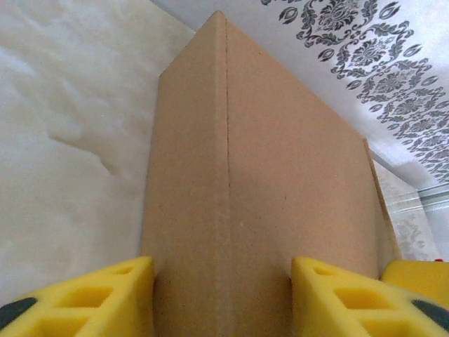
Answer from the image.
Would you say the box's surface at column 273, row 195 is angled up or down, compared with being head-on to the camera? Up
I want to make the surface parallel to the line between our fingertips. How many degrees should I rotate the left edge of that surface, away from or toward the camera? Turn it away from the camera by 43°
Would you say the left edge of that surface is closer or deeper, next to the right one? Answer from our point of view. Closer
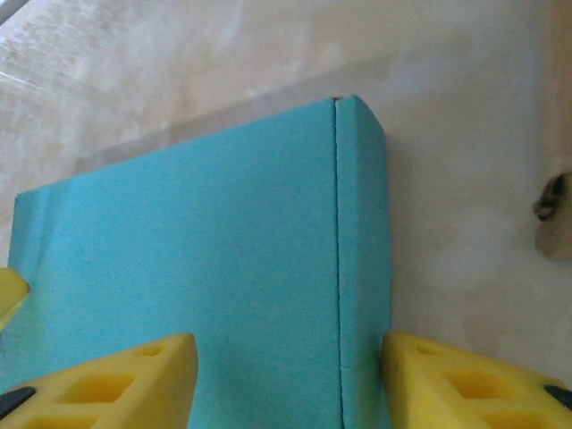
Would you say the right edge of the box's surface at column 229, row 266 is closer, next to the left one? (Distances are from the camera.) Yes
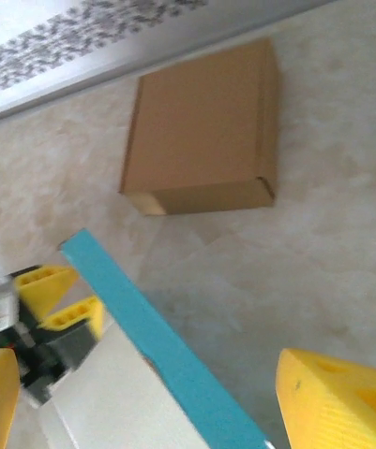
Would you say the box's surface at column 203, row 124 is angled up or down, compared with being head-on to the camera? Up
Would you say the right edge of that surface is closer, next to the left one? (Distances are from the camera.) Yes
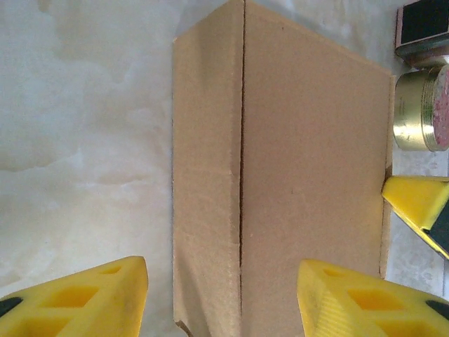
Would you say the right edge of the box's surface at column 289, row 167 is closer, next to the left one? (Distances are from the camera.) No
